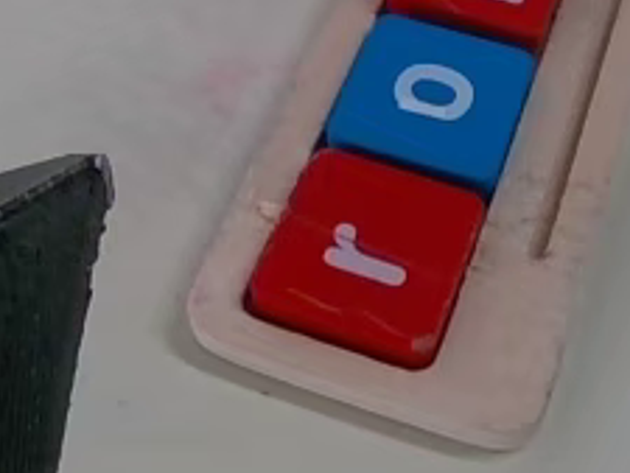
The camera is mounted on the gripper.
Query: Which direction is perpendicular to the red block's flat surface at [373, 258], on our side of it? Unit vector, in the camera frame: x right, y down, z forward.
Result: [-0.02, -0.50, -0.86]
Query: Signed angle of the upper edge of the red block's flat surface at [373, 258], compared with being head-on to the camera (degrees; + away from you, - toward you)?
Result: 29
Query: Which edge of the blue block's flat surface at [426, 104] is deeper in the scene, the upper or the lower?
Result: Upper
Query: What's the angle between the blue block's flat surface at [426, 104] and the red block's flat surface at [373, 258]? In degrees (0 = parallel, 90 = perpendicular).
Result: 1°
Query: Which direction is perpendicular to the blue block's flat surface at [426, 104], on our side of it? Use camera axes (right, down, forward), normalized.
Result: [-0.01, -0.49, -0.87]
